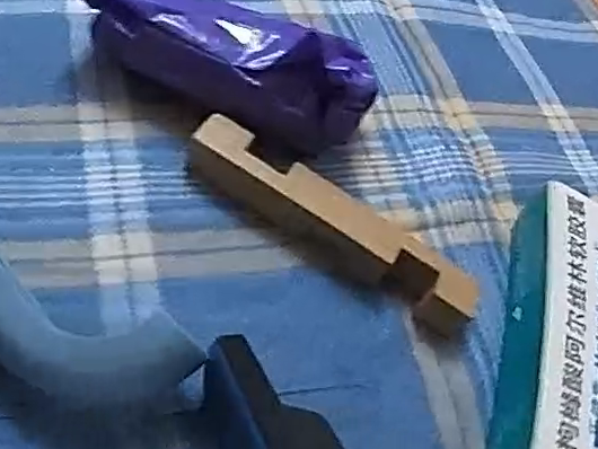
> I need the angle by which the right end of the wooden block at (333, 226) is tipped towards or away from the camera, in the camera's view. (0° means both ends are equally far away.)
Away from the camera by 5 degrees.
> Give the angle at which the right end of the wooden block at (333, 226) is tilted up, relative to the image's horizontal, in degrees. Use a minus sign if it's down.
-31
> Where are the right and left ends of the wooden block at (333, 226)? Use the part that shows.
(476, 315) and (187, 140)
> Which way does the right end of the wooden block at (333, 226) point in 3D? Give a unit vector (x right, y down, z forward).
[0.86, 0.51, 0.04]
